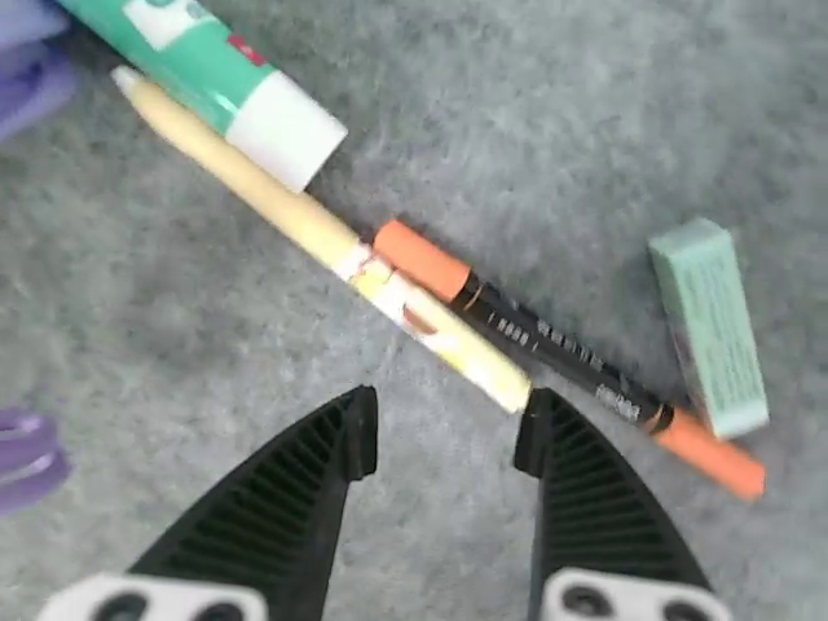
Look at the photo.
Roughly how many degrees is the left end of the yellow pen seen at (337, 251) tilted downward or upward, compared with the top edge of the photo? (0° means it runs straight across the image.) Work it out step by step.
Ends: left (112, 73); right (529, 401)
Result: 38° upward
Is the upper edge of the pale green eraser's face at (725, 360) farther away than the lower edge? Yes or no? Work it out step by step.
Normal (right, down, forward): x=0.22, y=0.28, z=-0.93
Result: no
